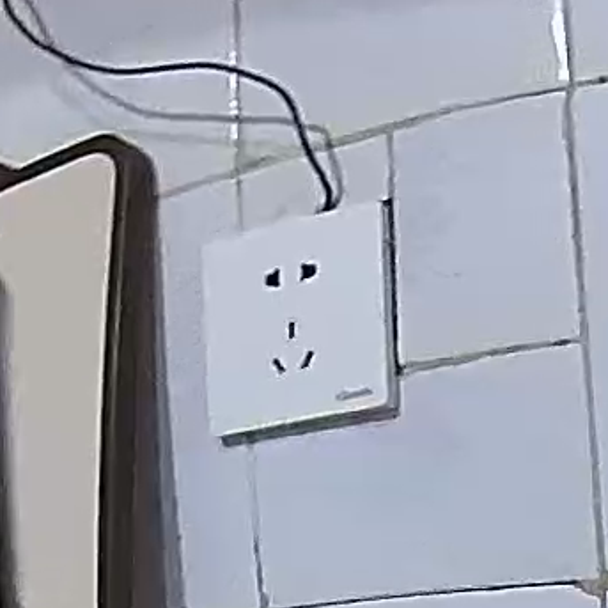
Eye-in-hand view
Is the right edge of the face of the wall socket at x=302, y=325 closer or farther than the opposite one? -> closer
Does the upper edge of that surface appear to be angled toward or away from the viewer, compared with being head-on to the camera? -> away from the viewer
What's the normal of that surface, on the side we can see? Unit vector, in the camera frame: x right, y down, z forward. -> x=-0.53, y=-0.16, z=-0.83
